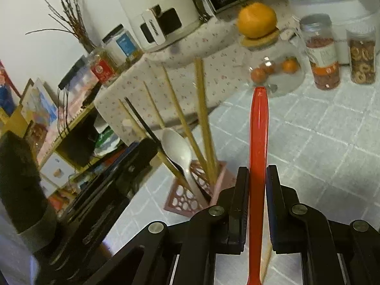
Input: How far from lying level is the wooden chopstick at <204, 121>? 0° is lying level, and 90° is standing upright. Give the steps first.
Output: Ends: upper <197, 57>; lower <215, 184>
Axis, lower to upper (right, down, forward): (-0.18, -0.84, -0.51)
Up: (-0.57, -0.57, -0.59)
Result: 62°
